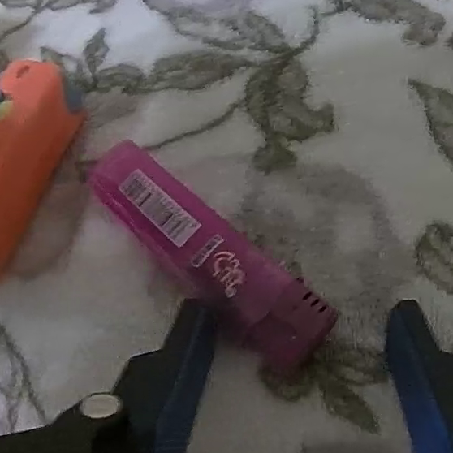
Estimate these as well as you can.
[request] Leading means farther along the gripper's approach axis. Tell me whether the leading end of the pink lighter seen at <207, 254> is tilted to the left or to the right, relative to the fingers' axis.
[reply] left
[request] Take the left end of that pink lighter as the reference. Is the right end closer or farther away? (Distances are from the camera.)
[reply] closer
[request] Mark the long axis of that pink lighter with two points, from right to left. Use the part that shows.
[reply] <315, 348> and <104, 154>
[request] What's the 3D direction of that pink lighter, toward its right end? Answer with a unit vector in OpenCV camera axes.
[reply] (0.70, 0.61, -0.37)
